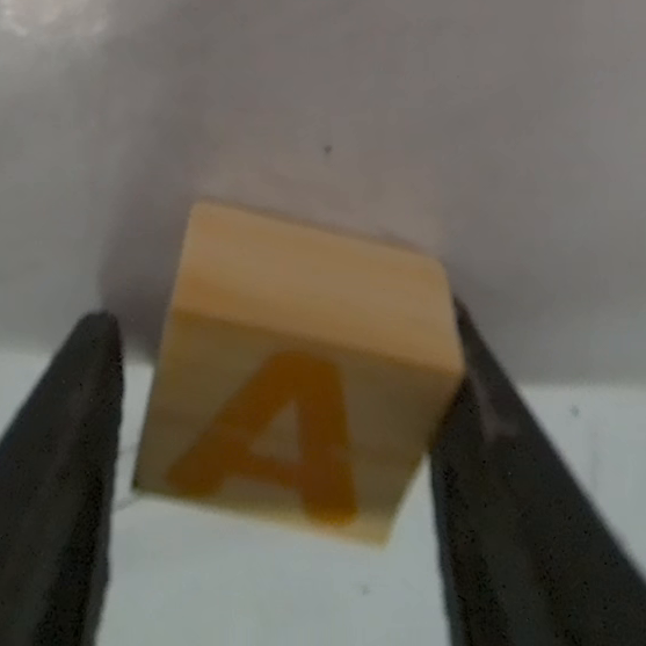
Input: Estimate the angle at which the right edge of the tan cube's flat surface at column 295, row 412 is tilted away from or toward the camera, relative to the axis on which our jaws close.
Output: Toward the camera by 4 degrees
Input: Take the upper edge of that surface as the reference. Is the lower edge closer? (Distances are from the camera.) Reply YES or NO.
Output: NO
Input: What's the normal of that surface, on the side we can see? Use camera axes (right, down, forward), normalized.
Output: [0.00, 0.70, -0.71]
